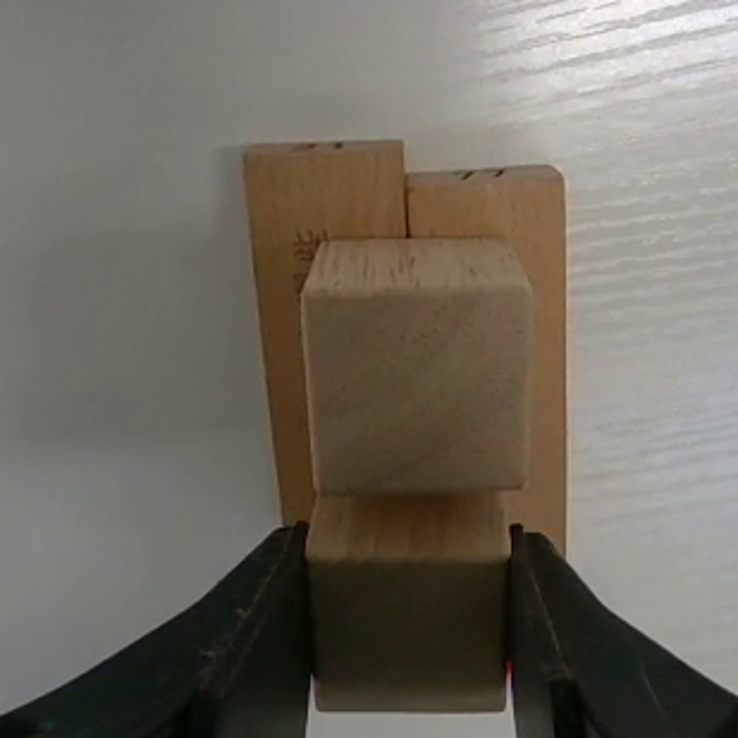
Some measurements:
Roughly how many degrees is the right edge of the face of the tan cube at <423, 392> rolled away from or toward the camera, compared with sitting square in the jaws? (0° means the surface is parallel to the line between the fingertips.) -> Toward the camera by 1 degree.
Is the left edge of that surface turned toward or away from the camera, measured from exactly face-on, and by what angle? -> Away from the camera by 2 degrees.
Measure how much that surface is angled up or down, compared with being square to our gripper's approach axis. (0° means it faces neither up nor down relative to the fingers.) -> Up by 23 degrees.
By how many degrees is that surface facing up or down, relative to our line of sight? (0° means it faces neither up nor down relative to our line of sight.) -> Down by 25 degrees.
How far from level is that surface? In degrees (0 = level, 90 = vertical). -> 4 degrees.
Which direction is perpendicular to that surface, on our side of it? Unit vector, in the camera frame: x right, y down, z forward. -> x=-0.08, y=0.39, z=-0.92
